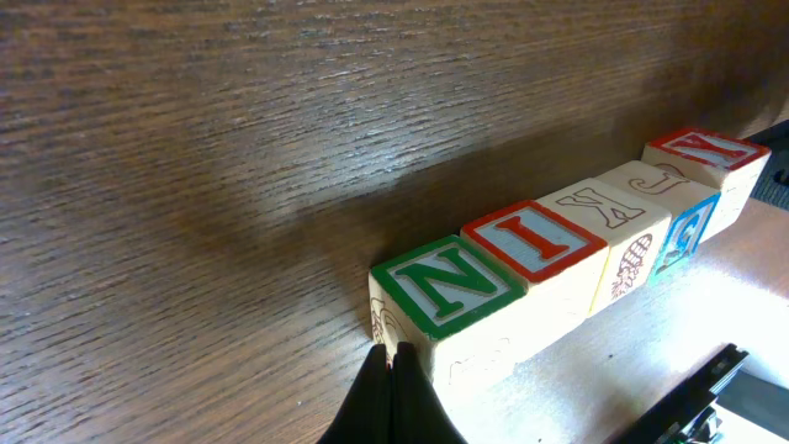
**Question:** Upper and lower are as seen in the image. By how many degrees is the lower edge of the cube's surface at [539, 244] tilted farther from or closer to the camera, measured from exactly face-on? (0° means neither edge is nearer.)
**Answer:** 51 degrees closer to the camera

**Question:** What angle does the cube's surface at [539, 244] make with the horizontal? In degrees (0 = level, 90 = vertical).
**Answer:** 86 degrees

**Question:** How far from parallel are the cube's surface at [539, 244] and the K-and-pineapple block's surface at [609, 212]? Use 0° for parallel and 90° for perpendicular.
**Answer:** 0 degrees

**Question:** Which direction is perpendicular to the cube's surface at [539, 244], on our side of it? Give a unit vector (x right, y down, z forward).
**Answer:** x=-0.01, y=-0.79, z=-0.61

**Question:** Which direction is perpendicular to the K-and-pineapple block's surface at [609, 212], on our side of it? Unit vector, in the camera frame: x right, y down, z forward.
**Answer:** x=-0.01, y=-0.80, z=-0.61

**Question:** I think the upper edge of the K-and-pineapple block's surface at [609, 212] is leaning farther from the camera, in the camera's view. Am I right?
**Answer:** yes

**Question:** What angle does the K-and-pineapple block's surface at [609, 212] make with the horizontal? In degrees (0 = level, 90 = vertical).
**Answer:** 86 degrees

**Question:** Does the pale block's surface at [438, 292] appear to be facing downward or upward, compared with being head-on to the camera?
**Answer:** upward

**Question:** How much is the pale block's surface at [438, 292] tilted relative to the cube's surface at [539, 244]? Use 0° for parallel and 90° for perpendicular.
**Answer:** 3 degrees

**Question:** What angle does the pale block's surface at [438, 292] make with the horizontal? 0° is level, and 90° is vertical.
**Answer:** 87 degrees

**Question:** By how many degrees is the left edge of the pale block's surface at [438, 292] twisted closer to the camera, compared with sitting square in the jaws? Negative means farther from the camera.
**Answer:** -3

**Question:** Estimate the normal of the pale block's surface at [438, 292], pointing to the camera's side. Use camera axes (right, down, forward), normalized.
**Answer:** x=-0.05, y=-0.79, z=-0.61

